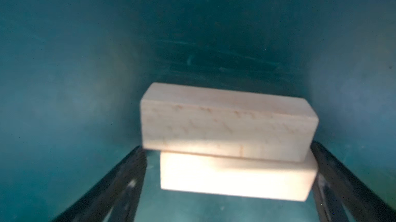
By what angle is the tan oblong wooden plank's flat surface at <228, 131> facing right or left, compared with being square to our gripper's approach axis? left by 1 degree
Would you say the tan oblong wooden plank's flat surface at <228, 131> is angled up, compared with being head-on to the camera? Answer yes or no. no
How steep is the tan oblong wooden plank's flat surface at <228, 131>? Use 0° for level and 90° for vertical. 3 degrees
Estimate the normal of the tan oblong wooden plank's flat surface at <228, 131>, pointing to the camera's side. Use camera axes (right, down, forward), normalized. x=-0.13, y=0.56, z=-0.82
